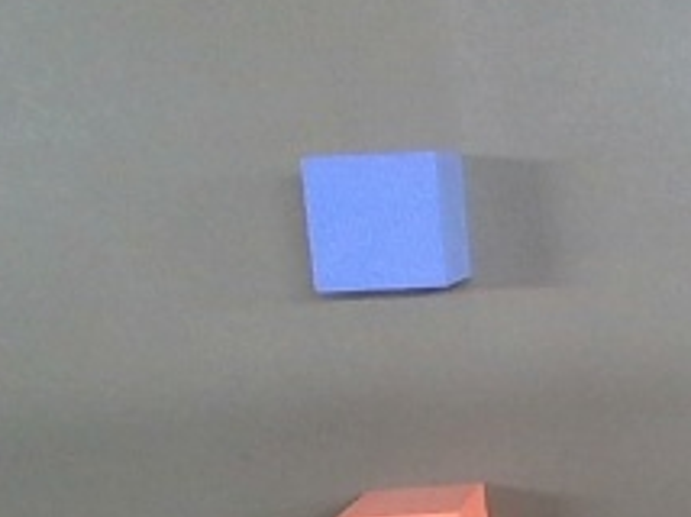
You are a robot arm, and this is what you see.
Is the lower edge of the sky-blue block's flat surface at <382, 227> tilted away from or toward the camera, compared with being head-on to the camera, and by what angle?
4° away from the camera
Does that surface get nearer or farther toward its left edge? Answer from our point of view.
Farther
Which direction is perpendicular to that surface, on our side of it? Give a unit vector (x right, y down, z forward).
x=-0.31, y=0.09, z=-0.95
